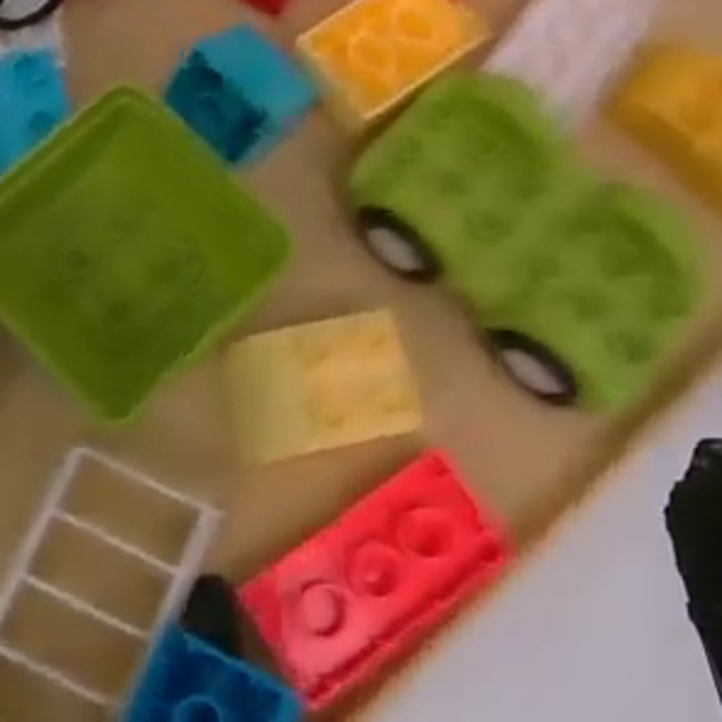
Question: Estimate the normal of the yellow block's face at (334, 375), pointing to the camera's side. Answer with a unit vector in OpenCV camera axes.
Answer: x=0.24, y=-0.16, z=-0.96

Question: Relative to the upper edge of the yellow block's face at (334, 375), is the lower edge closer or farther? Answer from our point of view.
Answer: Closer

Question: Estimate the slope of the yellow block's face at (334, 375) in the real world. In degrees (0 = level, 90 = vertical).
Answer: 1 degree

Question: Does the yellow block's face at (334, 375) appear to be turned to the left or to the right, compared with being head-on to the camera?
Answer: To the right

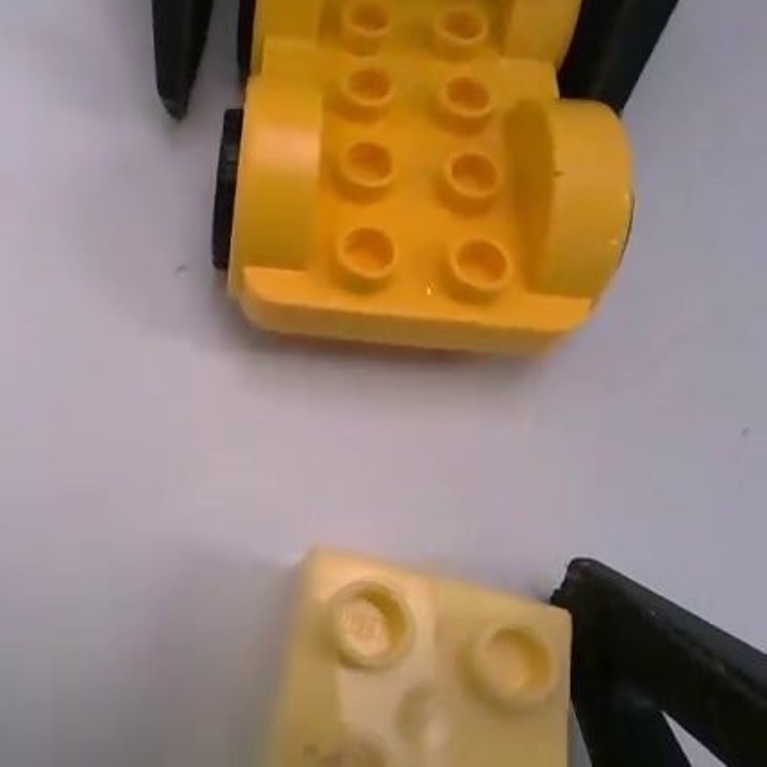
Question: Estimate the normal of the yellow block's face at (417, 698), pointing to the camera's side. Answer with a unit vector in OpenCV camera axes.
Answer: x=0.25, y=-0.45, z=-0.85

